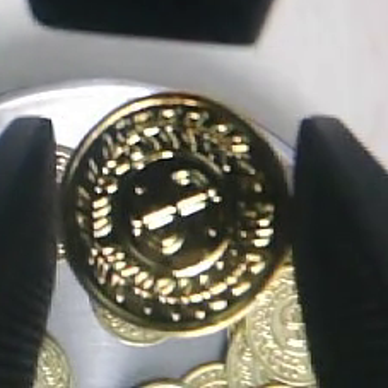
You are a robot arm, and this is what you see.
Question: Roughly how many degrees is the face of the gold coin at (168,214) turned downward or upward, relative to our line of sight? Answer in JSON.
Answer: {"direction": "down", "degrees": 16}

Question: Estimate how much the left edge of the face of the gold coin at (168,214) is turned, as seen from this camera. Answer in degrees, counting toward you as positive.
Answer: 0

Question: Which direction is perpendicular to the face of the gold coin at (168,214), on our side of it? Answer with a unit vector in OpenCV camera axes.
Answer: x=0.03, y=0.25, z=-0.97

